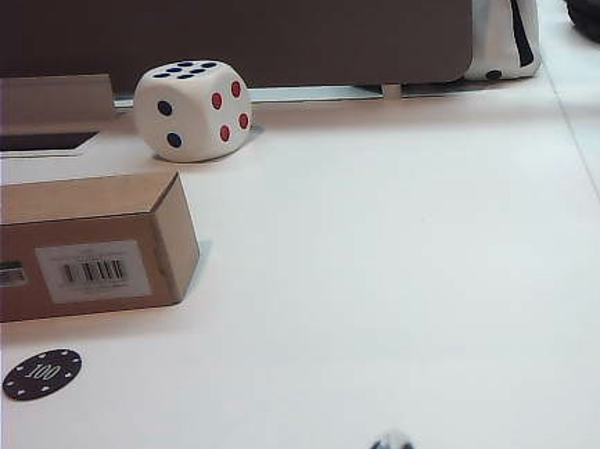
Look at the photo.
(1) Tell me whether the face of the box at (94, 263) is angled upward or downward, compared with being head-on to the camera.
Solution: downward
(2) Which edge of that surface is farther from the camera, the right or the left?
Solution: the left edge
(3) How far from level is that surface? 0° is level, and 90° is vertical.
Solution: 88 deg
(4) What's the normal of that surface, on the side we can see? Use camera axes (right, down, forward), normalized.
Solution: (-0.09, 0.44, -0.89)
